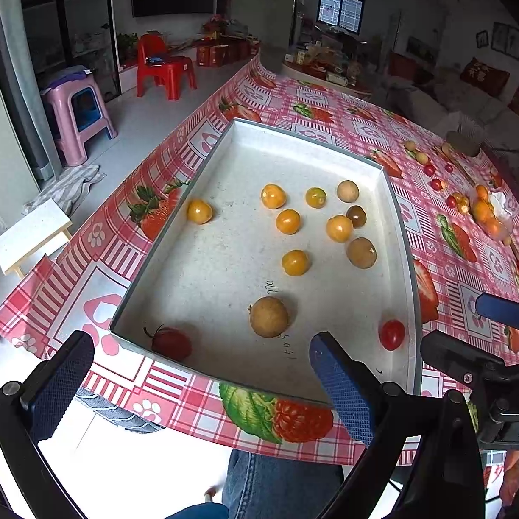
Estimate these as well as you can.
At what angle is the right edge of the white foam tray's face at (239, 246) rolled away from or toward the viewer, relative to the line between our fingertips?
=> 1 degree away from the viewer
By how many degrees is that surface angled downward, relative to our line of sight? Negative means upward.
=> -38
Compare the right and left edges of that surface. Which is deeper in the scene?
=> the right edge
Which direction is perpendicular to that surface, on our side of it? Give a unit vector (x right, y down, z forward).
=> x=0.21, y=-0.58, z=-0.79
